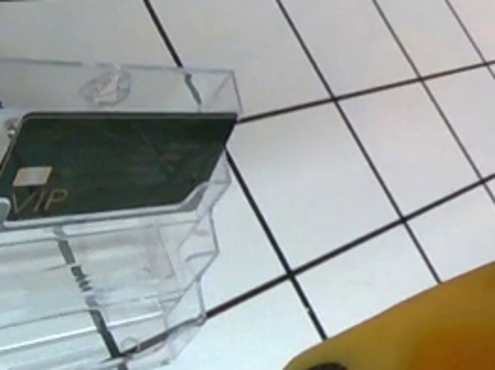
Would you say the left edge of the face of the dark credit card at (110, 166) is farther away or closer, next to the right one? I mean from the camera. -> closer
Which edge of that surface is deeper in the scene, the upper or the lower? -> lower
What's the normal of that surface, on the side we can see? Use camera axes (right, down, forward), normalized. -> x=0.44, y=0.65, z=-0.62
